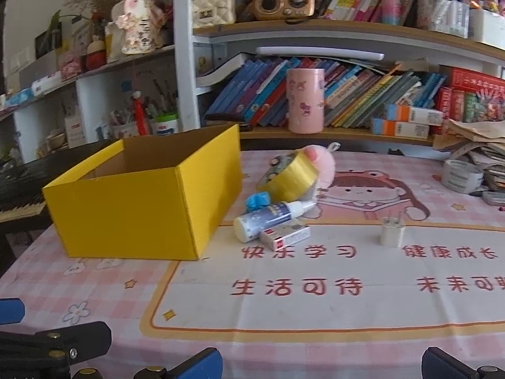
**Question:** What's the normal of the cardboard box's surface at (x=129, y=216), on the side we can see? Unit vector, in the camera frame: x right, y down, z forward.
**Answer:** [-0.22, 0.41, -0.89]

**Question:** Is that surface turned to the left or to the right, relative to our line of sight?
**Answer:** Left

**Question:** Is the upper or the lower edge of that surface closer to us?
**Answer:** Upper

